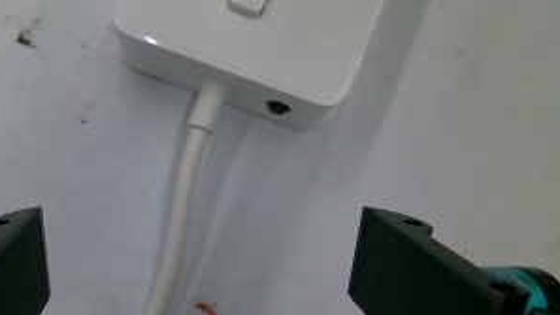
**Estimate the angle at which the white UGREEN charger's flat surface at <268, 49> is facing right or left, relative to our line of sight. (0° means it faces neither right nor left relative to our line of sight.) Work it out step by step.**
Normal (right, down, forward): x=0.25, y=-0.19, z=-0.95
Result: 13 degrees right

